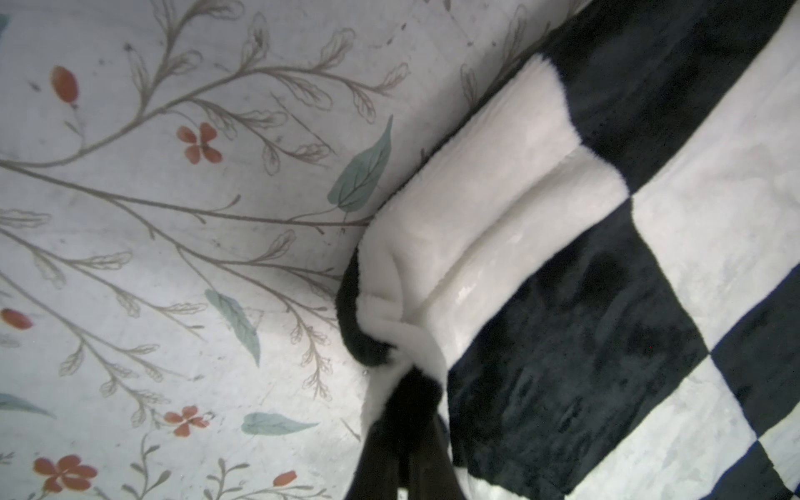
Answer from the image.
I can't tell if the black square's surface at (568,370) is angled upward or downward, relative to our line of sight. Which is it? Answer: down
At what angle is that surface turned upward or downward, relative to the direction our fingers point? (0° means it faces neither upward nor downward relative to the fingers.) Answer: up by 8°
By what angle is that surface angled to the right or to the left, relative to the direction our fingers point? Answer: right by 15°
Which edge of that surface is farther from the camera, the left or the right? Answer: right
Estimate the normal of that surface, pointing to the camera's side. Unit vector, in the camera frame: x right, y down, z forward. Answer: x=0.25, y=0.31, z=-0.92
